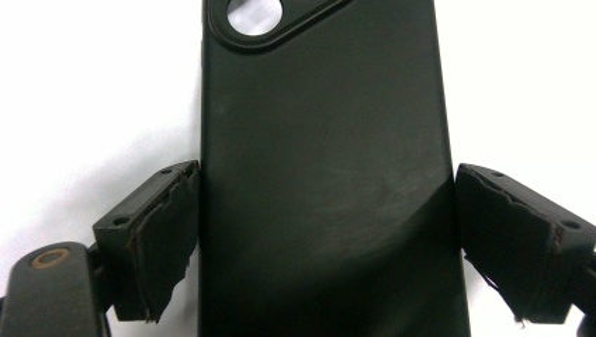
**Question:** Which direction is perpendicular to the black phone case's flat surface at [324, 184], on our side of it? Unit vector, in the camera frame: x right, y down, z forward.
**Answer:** (-0.07, -0.08, -0.99)

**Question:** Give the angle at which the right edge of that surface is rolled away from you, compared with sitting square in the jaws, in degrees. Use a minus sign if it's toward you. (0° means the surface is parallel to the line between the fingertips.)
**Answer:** -4

